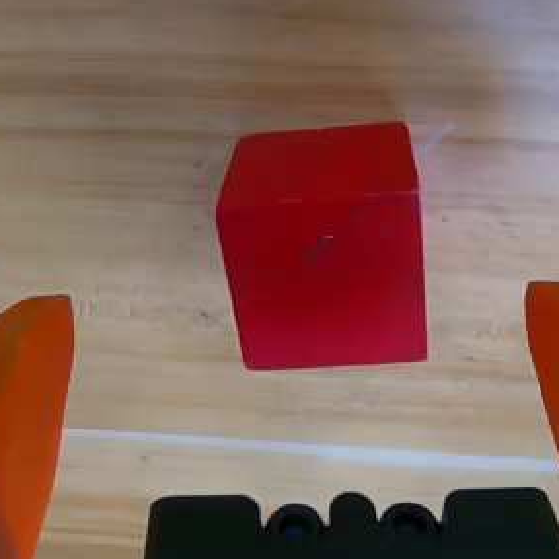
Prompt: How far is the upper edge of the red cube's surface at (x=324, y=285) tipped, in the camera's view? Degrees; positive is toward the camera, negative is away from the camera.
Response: 29

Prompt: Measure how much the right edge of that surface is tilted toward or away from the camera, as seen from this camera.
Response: 0°

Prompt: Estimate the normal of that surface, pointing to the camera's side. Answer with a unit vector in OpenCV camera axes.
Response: [-0.05, 0.48, -0.87]

